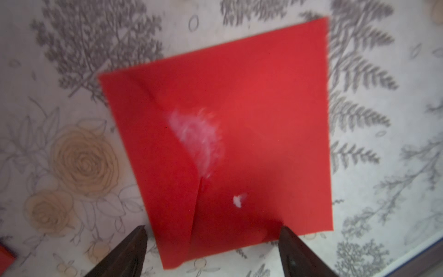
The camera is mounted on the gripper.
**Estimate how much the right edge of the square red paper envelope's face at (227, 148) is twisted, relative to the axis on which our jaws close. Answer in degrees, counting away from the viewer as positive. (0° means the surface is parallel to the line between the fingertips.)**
0

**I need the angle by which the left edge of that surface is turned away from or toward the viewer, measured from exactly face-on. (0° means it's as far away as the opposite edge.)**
Toward by 4 degrees.

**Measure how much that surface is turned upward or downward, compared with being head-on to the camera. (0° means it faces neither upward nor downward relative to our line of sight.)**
Down by 15 degrees.

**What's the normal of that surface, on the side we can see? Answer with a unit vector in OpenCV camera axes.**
(0.04, 0.20, -0.98)

